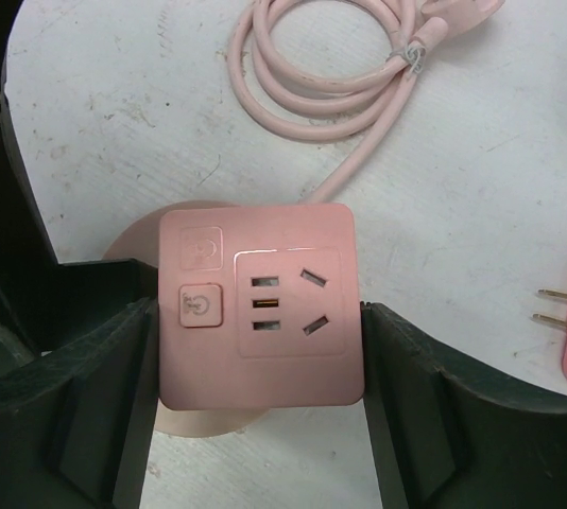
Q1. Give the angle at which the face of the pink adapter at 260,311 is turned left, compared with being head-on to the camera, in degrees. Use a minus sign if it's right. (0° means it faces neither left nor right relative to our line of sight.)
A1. 5

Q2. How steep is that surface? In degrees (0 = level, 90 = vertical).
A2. 1 deg.

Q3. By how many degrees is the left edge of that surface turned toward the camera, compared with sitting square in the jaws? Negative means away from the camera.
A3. -4

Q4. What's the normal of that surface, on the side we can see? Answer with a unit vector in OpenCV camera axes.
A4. (-0.03, -0.19, -0.98)

